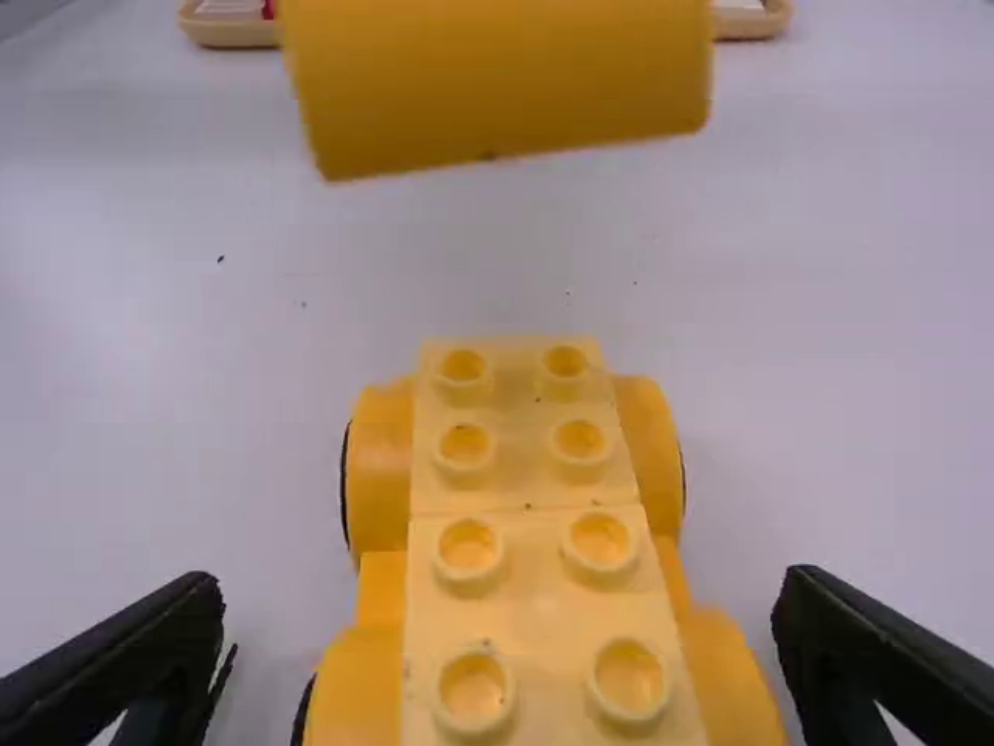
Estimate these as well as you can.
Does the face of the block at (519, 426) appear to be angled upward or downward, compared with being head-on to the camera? Up
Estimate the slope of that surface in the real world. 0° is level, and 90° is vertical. 1 degree
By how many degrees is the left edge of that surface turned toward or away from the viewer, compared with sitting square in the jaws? 1 degree away
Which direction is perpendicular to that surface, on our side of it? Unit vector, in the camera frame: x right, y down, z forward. (-0.03, -0.72, -0.69)
